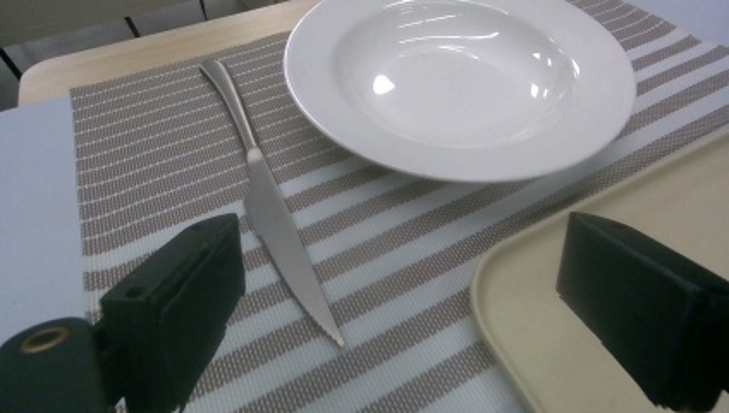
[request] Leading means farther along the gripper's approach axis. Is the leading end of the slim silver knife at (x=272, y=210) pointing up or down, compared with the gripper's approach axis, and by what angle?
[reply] 38° up.
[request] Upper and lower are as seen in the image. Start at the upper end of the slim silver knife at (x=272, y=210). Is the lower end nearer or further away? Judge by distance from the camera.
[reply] Nearer.
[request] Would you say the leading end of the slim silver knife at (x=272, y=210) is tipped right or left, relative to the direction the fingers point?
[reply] Left.
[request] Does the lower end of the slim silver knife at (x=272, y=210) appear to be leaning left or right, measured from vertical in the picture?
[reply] Right.
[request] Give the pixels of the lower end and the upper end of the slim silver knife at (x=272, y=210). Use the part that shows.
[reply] (x=326, y=352) and (x=215, y=58)
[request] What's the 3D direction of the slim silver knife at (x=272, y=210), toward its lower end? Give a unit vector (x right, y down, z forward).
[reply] [0.41, 0.75, -0.52]
